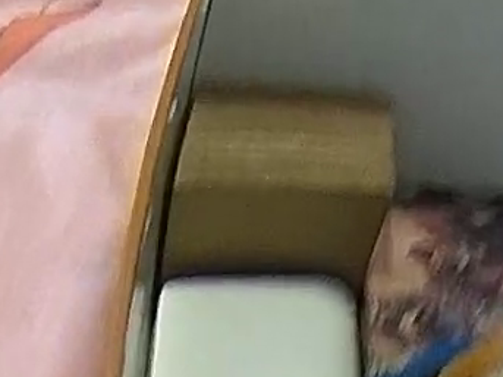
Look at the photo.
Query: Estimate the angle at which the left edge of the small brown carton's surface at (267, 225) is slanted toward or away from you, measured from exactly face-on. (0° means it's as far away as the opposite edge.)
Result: 1° toward
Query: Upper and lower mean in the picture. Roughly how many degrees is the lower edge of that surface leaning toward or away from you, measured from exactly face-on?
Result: 34° away
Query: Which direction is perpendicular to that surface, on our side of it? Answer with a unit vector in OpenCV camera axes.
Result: x=0.00, y=0.54, z=-0.84
